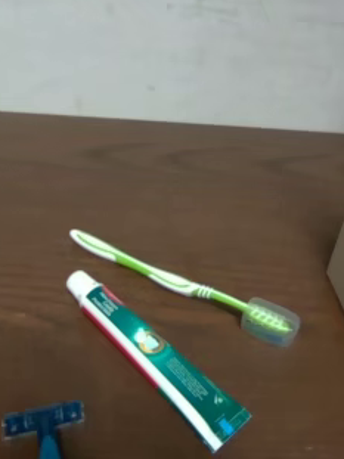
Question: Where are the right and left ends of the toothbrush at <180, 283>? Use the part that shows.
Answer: <297, 331> and <68, 236>

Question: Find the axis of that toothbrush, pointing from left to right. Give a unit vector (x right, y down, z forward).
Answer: [0.87, 0.32, -0.39]

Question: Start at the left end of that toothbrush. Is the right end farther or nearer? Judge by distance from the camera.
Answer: nearer

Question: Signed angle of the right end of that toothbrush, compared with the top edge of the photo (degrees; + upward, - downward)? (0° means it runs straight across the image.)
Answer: -23

